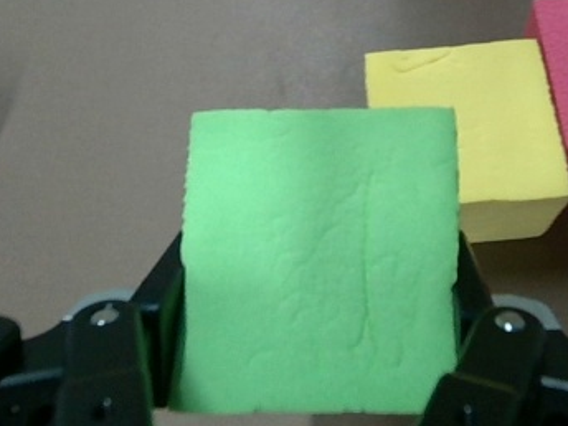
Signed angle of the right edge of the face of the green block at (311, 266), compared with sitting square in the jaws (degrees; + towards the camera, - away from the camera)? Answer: 1
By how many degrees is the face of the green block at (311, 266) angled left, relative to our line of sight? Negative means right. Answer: 6
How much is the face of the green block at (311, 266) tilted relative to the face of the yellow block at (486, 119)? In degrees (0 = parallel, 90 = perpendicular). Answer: 6 degrees
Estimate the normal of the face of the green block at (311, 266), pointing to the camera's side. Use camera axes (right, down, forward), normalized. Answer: [-0.15, -0.14, -0.98]
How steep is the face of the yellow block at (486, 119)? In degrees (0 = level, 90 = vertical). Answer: 1 degree
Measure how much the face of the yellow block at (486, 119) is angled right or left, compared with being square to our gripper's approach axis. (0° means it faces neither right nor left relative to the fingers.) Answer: 3 degrees left
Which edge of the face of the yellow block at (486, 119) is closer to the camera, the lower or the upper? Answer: The lower edge
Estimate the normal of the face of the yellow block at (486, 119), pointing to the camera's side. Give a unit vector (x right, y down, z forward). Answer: [-0.17, -0.25, -0.95]
